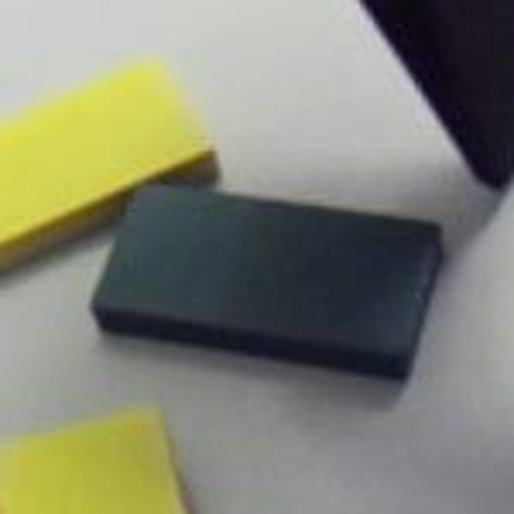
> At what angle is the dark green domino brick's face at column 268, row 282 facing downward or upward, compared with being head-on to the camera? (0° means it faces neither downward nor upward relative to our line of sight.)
36° upward
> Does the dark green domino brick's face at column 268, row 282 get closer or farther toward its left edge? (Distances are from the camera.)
farther
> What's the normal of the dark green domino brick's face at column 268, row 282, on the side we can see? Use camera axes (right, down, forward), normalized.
[-0.13, -0.59, -0.79]
